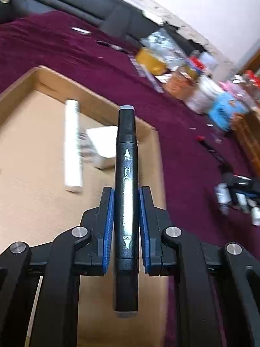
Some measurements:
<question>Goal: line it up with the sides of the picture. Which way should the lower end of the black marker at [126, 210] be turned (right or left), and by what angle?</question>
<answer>0 degrees</answer>
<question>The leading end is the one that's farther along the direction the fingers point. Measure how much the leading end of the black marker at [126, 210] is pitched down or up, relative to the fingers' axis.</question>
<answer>up by 44 degrees</answer>
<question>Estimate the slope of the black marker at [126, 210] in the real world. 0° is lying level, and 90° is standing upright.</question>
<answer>13 degrees</answer>
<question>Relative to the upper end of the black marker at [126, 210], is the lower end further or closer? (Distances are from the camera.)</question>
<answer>closer</answer>
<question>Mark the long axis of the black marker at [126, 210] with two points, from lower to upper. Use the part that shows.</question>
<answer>[125, 314] and [127, 105]</answer>
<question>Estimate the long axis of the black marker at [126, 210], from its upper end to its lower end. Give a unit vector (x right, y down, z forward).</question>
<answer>x=0.00, y=0.93, z=-0.37</answer>
